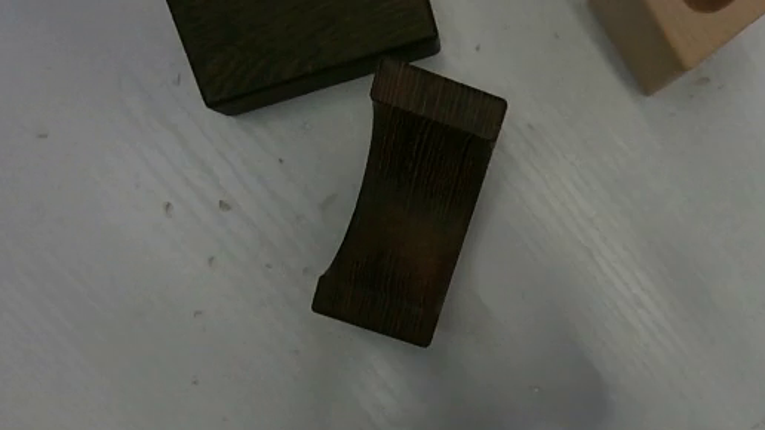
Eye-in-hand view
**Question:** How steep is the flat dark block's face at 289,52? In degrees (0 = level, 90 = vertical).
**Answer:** 5 degrees

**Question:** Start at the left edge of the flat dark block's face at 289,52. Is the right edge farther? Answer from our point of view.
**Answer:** Nope

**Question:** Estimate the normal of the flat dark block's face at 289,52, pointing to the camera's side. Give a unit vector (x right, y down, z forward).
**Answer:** x=-0.11, y=0.07, z=-0.99

